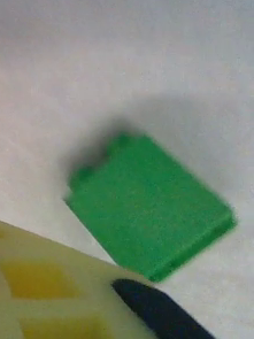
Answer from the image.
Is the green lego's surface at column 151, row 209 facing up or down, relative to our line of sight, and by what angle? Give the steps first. Normal (right, down, forward): [-0.20, -0.19, -0.96]
Result: up by 7 deg
